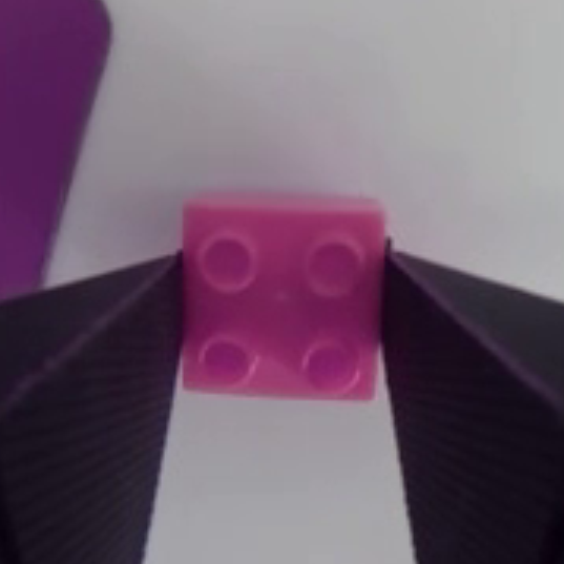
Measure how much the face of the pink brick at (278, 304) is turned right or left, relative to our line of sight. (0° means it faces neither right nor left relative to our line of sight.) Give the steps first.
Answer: Normal (right, down, forward): x=-0.05, y=0.25, z=-0.97
Result: Left by 3°
